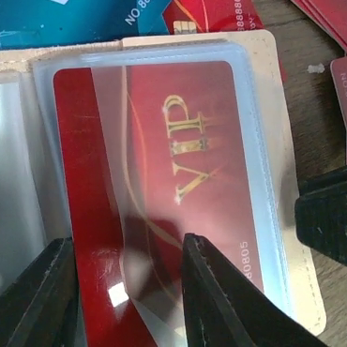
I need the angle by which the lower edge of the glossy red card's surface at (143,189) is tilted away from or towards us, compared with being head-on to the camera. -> Away by 3 degrees.
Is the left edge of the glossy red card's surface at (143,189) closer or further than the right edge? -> Closer.
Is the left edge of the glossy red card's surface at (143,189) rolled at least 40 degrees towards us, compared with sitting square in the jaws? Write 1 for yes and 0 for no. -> 0
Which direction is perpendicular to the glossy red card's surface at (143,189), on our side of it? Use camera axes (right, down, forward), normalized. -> [0.48, 0.01, -0.88]
